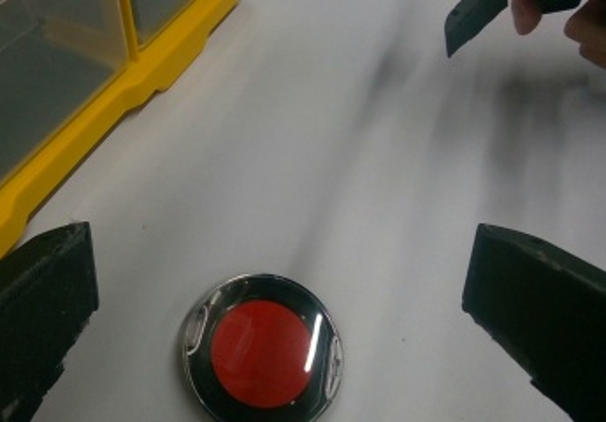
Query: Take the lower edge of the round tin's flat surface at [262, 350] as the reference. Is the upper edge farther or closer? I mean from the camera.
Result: Farther.
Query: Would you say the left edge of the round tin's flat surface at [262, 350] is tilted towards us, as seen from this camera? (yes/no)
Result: Yes.
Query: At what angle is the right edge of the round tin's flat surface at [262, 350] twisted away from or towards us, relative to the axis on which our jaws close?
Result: 7 degrees away.
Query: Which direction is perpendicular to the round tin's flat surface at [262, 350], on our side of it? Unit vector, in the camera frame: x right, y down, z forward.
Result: [0.24, -0.51, -0.83]
